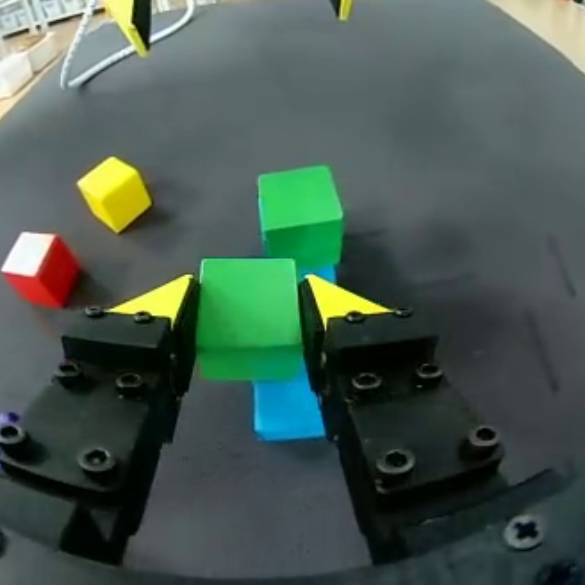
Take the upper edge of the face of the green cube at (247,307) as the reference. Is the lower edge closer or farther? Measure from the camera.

closer

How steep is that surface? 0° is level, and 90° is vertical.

4 degrees

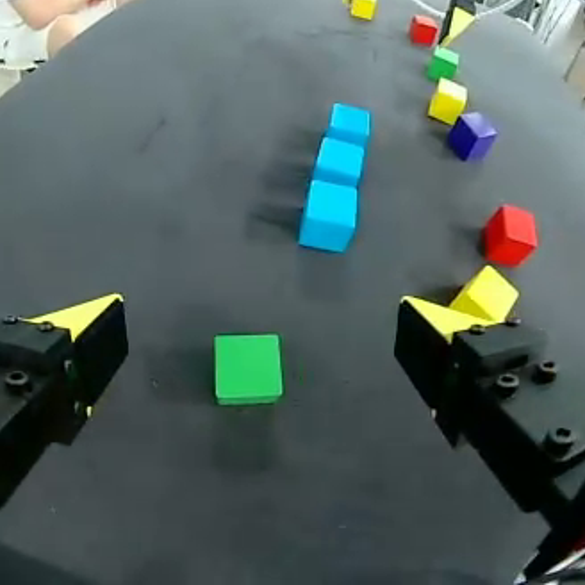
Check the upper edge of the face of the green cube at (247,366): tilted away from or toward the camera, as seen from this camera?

away

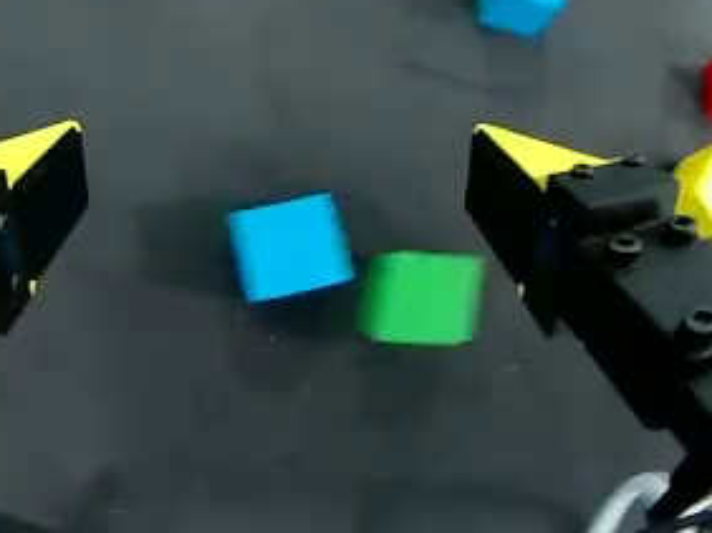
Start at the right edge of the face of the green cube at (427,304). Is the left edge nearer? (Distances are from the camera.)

yes

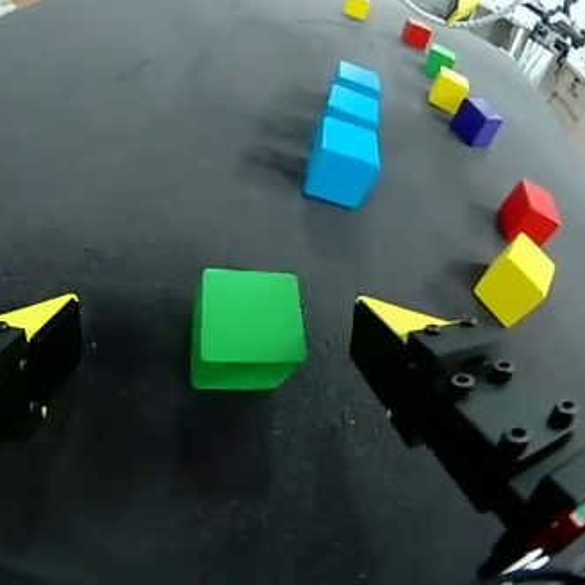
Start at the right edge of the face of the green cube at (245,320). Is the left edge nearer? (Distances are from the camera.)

yes

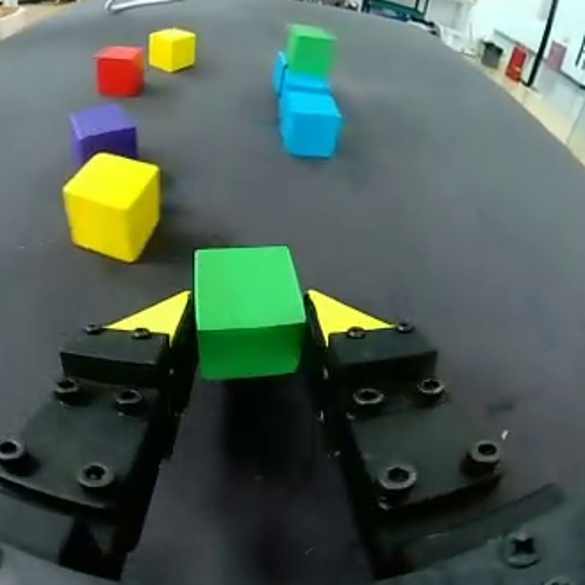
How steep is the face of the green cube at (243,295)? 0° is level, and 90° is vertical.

7 degrees

